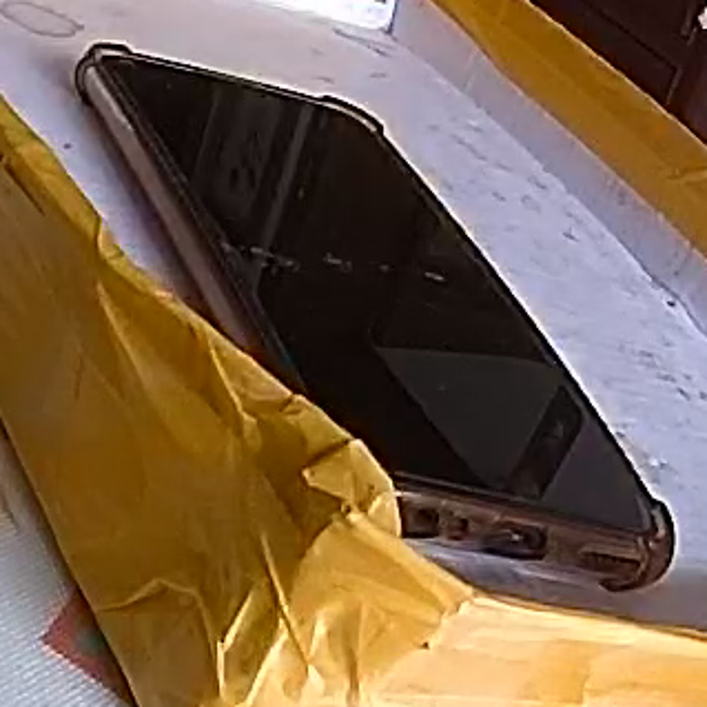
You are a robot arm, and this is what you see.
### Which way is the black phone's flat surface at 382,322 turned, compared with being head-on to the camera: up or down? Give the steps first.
Normal (right, down, forward): x=0.38, y=-0.81, z=-0.45
Result: up

